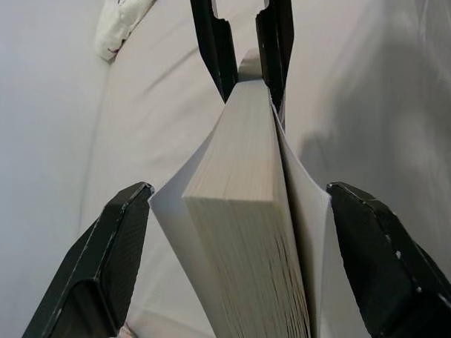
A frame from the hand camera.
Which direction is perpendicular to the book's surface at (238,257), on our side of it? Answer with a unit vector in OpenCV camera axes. x=-0.17, y=0.50, z=-0.85
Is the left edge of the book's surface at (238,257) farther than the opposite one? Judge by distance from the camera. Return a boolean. True
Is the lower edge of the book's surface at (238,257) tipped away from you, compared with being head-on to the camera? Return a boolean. True
